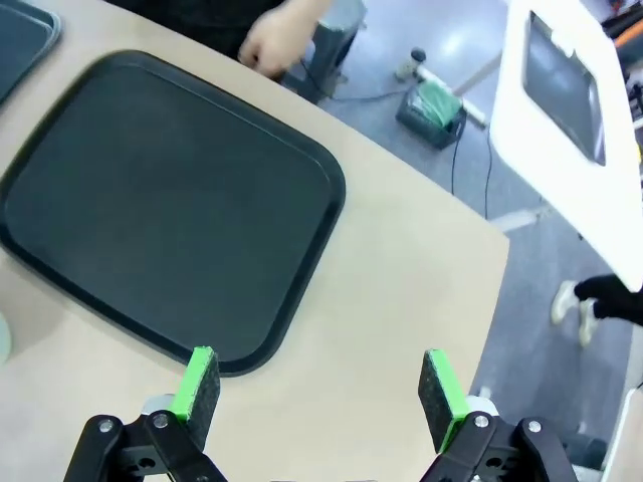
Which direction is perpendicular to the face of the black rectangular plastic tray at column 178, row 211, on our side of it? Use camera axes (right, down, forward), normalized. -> (0.32, -0.20, -0.93)
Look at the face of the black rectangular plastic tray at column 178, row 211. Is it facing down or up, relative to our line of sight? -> Up
